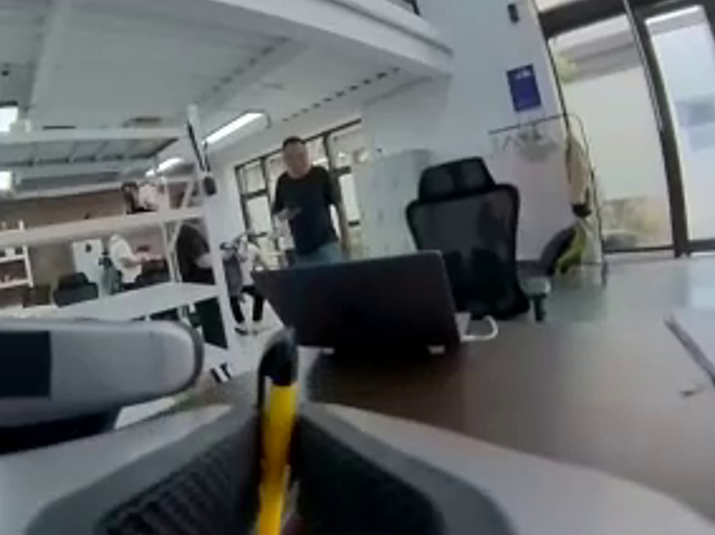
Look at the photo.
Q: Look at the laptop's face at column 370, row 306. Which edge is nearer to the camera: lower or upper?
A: The upper edge
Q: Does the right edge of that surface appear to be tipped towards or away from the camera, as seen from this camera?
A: Towards the camera
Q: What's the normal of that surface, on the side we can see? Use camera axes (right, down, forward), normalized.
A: (-0.14, 0.74, -0.66)
